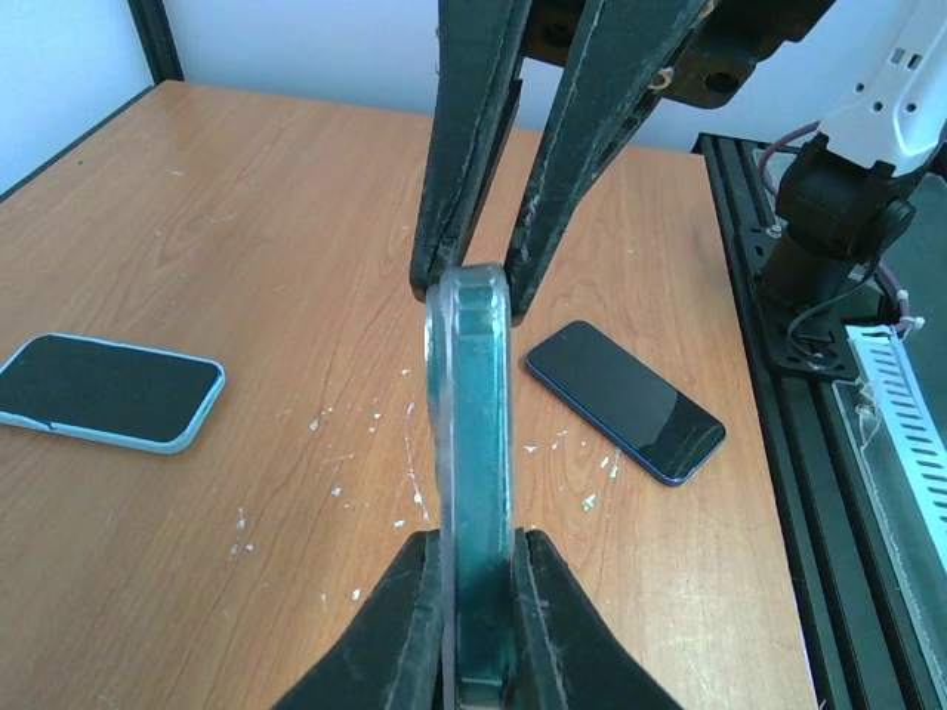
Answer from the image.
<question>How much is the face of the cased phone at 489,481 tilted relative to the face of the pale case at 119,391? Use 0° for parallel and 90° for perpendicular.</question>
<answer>34°</answer>
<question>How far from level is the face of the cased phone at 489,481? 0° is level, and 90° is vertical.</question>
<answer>35°</answer>
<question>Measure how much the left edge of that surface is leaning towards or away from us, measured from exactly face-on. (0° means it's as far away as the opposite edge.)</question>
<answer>3° towards</answer>
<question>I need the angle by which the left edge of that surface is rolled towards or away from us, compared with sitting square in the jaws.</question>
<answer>2° towards</answer>
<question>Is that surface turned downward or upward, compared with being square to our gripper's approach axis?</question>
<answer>Up</answer>
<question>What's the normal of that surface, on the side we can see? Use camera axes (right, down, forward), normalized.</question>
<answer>(0.03, -0.13, -0.99)</answer>
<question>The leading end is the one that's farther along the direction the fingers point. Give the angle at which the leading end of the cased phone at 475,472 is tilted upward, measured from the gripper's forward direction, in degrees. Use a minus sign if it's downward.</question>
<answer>57</answer>
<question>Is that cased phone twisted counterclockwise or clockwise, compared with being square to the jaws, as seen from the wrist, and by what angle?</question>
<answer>1° CCW</answer>
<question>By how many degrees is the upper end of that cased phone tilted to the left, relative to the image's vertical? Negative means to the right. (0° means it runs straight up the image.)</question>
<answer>1</answer>
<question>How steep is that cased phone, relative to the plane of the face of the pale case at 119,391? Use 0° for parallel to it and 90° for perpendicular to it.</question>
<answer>33°</answer>
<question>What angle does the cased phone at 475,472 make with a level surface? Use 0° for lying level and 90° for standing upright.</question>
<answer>34°</answer>
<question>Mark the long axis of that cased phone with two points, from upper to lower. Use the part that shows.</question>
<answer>470,265 and 480,709</answer>
